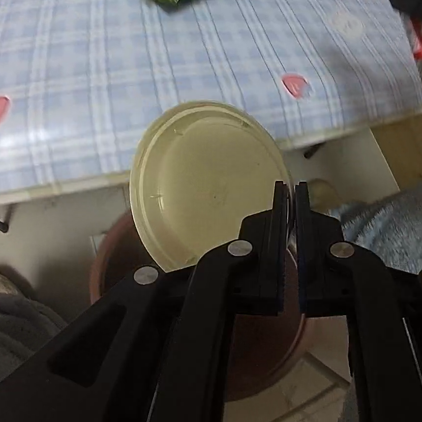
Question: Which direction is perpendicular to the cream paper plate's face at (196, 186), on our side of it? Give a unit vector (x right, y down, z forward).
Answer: [-0.23, 0.19, -0.95]

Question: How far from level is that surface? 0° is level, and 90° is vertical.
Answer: 35 deg

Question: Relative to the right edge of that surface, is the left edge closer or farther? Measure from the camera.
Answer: farther

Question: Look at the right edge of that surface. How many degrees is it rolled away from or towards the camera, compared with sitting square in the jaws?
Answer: 1 deg away from the camera

